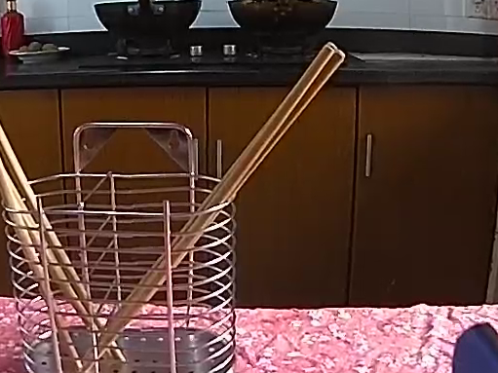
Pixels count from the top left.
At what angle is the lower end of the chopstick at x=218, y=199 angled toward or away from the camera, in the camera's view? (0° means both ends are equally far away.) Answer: 7 degrees away
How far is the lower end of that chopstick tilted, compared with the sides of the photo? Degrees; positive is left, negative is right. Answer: 39
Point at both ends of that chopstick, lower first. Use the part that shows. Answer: x=97, y=349 and x=338, y=47
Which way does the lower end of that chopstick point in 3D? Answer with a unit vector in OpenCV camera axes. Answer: (-0.62, 0.78, 0.06)
